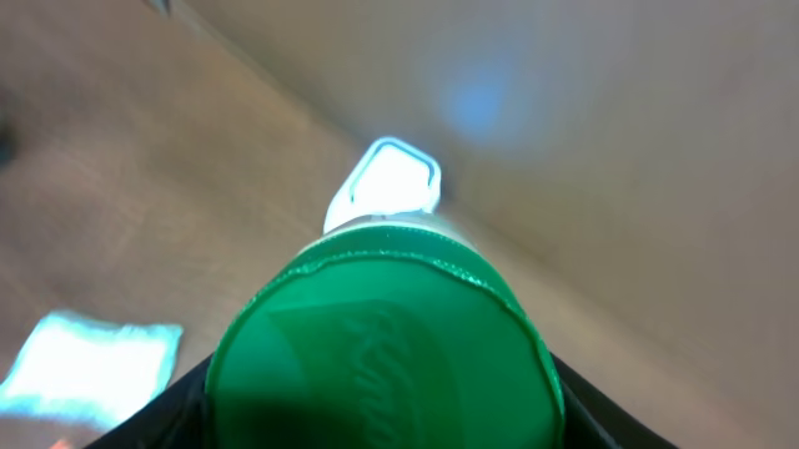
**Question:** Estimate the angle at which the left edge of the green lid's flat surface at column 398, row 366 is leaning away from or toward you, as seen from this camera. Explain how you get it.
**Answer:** Normal (right, down, forward): x=0.02, y=0.15, z=-0.99
Result: 1 degree toward

